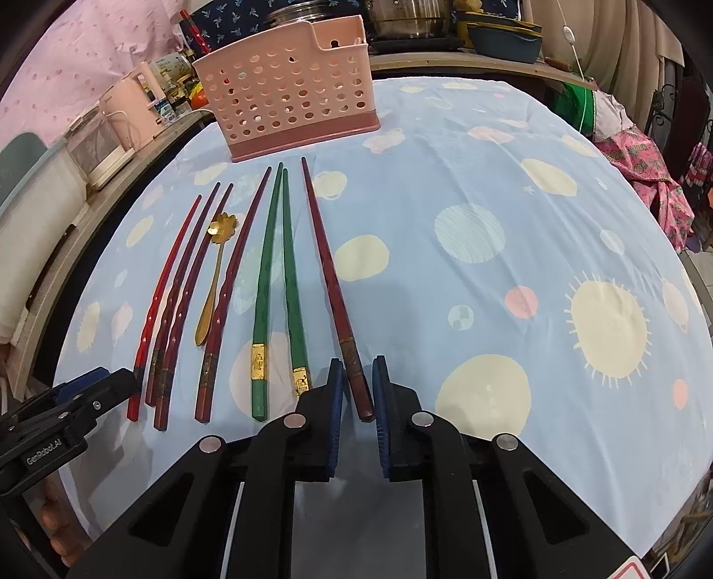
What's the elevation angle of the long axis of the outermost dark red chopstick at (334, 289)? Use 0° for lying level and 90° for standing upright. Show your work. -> Ends: upper (302, 157); lower (368, 421)
Axis, lower to upper (right, down, forward): (-0.24, -0.77, 0.59)
Up: (-0.18, -0.55, -0.81)
Result: 0 deg
